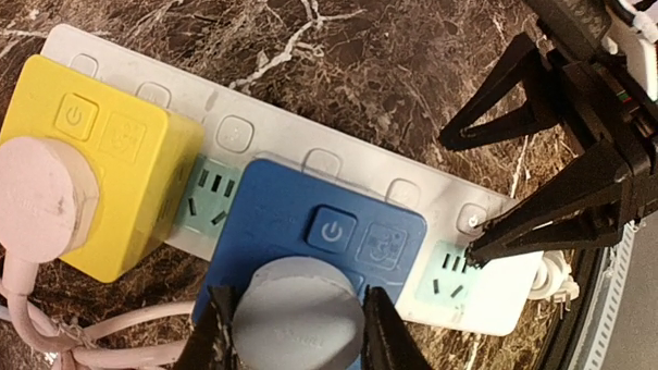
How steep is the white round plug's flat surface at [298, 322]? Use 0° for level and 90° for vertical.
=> 19 degrees
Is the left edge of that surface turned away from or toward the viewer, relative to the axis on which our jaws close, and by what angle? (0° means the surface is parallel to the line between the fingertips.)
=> Toward by 5 degrees
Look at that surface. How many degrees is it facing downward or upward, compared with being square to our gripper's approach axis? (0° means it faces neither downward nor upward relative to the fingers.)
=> Up by 34 degrees
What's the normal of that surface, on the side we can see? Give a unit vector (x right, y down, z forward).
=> x=0.14, y=0.02, z=-0.99
